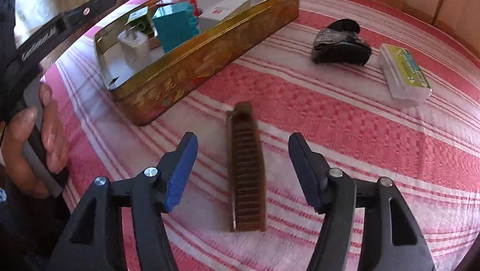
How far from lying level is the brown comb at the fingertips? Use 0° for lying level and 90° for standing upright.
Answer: 9°
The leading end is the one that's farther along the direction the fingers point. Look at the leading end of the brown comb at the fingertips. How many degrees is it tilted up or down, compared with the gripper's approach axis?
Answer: Up by 42°
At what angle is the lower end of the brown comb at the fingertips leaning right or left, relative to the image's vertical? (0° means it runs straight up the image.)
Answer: Right by 5°
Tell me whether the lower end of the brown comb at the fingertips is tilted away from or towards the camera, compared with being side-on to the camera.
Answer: Towards
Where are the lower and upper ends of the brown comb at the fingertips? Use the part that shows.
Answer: (251, 231) and (239, 102)
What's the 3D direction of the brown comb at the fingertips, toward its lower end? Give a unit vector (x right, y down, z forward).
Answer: [0.08, 0.95, -0.31]
